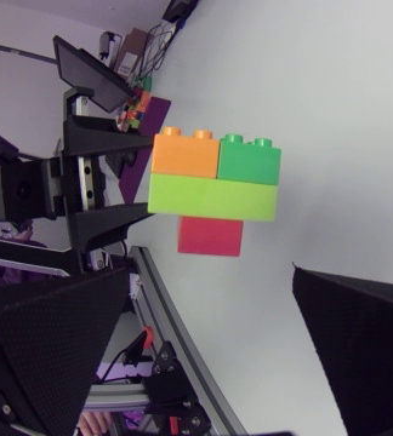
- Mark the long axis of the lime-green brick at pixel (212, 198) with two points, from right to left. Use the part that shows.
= (275, 204) and (149, 193)
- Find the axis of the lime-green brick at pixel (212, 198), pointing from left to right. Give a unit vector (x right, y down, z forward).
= x=0.99, y=0.07, z=0.11
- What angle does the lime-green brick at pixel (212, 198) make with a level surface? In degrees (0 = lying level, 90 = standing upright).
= 65°
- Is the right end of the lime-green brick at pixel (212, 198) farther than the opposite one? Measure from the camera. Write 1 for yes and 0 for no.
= 1
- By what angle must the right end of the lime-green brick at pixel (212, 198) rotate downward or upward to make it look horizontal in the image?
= turn it 5° up
